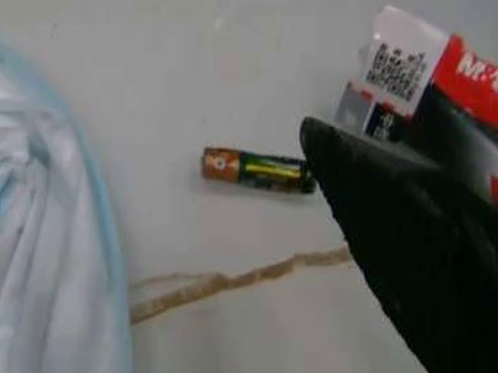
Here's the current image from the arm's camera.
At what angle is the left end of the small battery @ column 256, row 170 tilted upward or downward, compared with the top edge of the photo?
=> 9° upward
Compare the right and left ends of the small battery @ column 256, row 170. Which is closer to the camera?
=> The left end
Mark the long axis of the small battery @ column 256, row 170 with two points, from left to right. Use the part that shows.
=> column 201, row 161 and column 315, row 180
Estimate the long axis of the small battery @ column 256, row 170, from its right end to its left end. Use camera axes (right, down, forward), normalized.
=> (-0.98, -0.12, -0.13)
